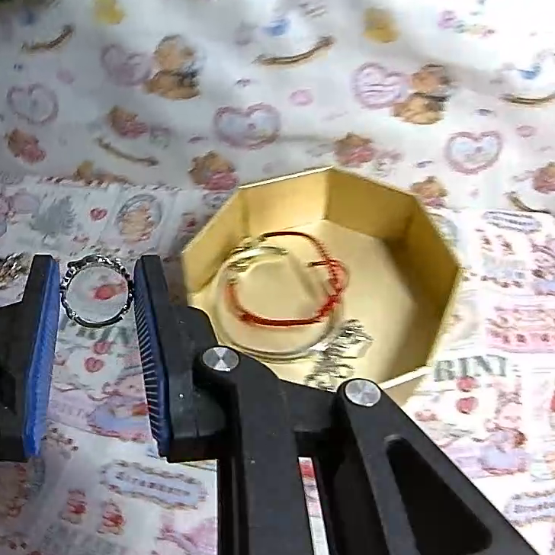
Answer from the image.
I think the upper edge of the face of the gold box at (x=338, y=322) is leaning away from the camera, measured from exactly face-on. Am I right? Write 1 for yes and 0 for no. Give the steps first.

Normal (right, down, forward): [0.03, -0.60, -0.80]
Result: 1

